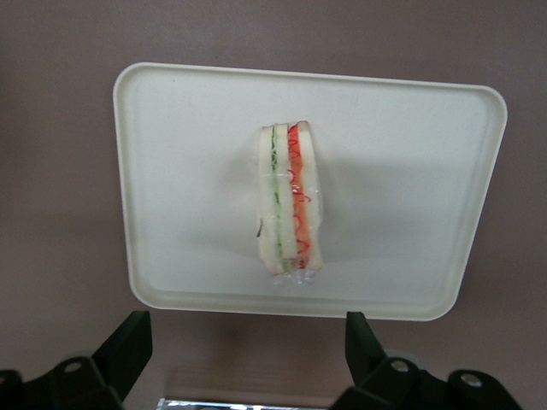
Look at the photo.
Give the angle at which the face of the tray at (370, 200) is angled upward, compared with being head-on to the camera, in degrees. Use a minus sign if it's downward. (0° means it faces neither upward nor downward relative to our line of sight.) -19
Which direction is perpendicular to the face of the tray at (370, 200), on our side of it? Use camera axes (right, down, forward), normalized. x=-0.01, y=0.32, z=-0.95
